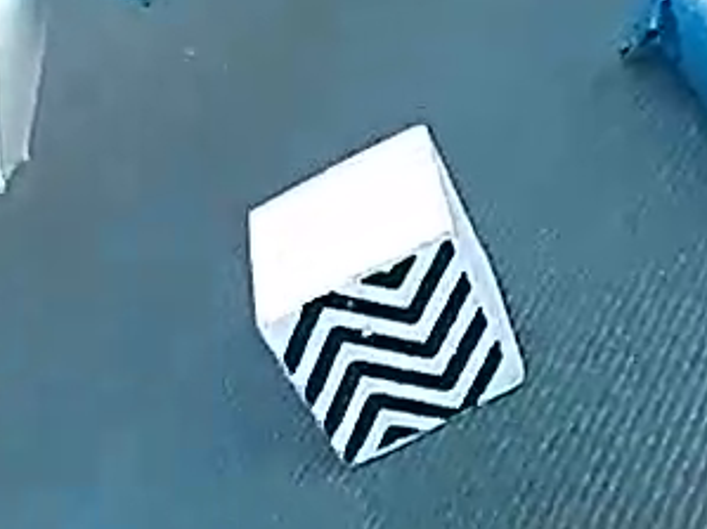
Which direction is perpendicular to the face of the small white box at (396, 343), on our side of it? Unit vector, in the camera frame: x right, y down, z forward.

[0.10, 0.54, -0.84]

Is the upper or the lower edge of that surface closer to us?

the upper edge

